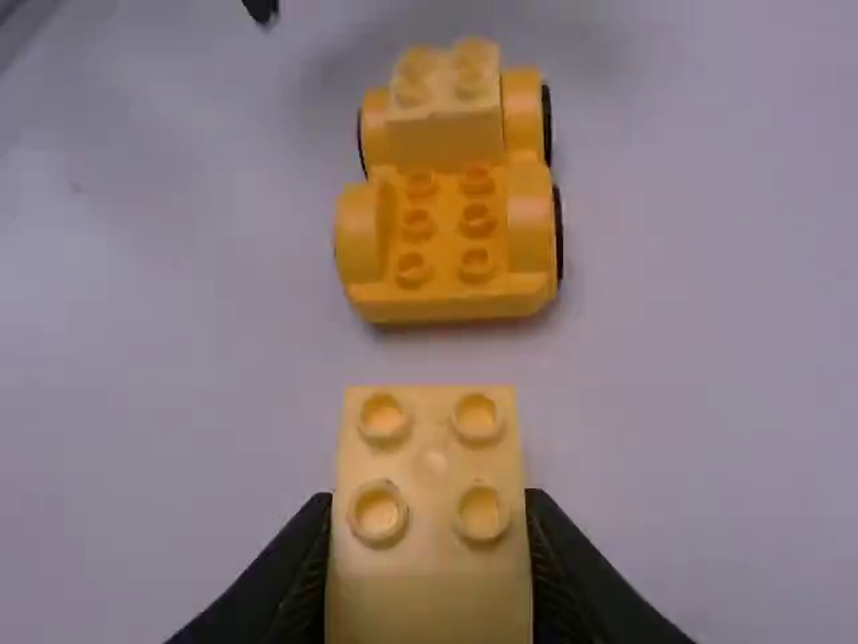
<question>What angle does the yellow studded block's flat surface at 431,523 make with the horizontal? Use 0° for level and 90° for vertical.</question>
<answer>7 degrees</answer>
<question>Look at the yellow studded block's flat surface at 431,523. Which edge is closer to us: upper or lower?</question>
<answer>The lower edge</answer>
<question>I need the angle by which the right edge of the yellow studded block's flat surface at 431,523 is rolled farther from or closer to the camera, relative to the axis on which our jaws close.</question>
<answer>3 degrees closer to the camera</answer>
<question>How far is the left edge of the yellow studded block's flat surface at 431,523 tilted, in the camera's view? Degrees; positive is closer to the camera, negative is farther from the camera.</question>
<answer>-4</answer>
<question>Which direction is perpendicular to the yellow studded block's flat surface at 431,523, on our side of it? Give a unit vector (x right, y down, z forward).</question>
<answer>[-0.07, -0.54, -0.84]</answer>
